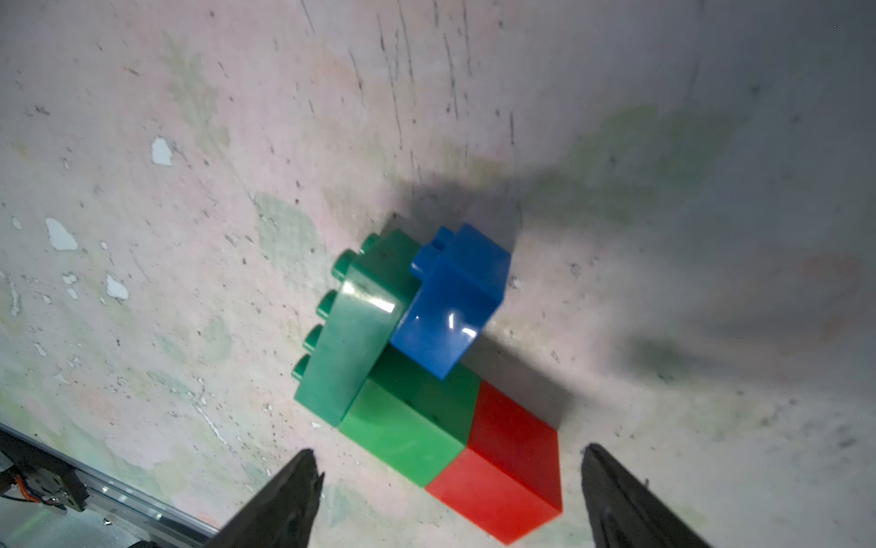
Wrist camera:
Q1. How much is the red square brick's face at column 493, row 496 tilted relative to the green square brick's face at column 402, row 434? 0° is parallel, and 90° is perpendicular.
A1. 2 degrees

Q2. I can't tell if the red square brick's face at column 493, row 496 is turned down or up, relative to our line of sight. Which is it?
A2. down

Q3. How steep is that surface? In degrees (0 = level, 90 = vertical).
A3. 1 degree

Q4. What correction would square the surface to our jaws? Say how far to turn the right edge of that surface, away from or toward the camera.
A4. turn it away from the camera by 14 degrees

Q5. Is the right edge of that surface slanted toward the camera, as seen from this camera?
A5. yes

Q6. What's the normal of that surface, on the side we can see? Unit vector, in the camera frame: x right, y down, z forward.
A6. (-0.26, 0.39, -0.88)

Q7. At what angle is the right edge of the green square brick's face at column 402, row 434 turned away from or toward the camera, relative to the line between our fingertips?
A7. toward by 12 degrees

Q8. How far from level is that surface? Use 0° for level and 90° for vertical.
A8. 2 degrees

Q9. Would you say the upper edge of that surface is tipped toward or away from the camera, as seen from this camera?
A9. toward

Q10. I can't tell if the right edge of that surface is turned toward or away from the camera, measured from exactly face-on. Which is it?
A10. toward

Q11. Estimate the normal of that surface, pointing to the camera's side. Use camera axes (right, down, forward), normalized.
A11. (-0.22, 0.40, -0.89)

